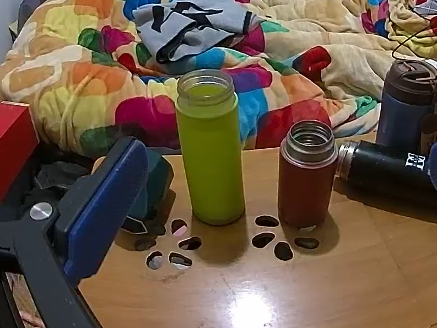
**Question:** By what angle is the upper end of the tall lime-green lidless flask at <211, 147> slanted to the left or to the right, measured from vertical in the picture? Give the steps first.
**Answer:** Ends: upper <206, 69>; lower <220, 224>
Result: left by 5°

